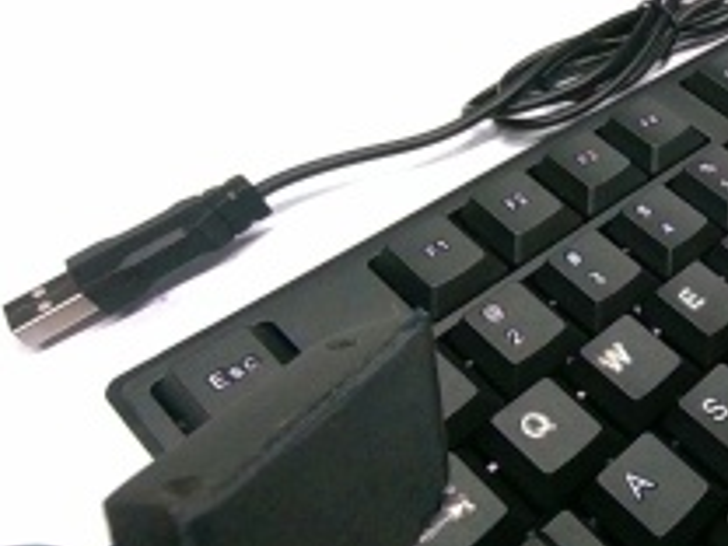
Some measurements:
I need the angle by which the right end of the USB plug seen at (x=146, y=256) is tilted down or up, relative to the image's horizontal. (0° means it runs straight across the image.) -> 30 degrees up.
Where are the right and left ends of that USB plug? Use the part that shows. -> (x=257, y=190) and (x=15, y=333)
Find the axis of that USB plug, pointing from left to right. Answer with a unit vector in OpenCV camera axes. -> (0.78, -0.61, 0.14)
